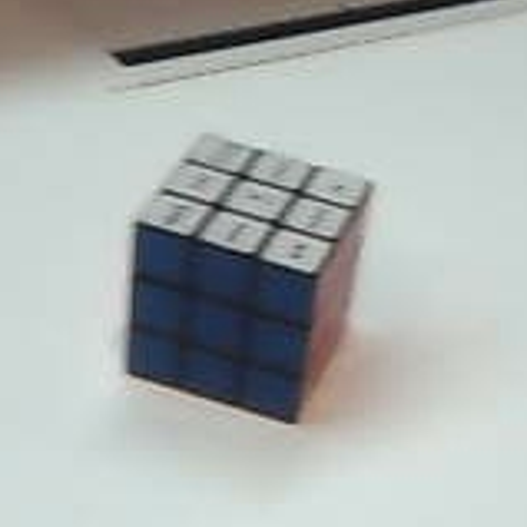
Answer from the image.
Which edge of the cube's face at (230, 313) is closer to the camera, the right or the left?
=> right
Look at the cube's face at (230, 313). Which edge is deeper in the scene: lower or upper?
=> lower
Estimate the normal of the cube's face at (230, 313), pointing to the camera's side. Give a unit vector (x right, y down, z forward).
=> x=-0.34, y=0.50, z=-0.79
